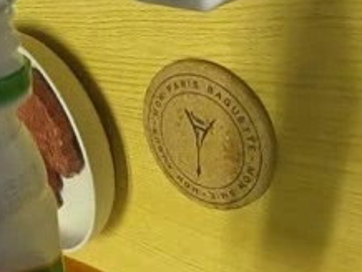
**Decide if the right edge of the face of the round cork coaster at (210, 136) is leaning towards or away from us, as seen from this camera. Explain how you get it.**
Normal (right, down, forward): (-0.68, 0.38, -0.63)
Result: towards

